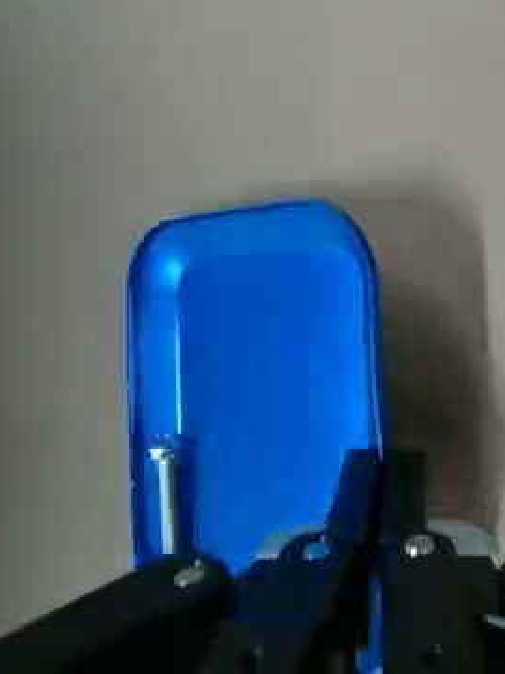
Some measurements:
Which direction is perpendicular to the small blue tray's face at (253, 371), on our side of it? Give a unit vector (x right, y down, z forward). x=-0.38, y=0.06, z=-0.92
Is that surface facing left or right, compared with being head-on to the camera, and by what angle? 22 degrees left.
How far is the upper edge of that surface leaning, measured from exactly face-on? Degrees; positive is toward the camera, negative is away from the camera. 6
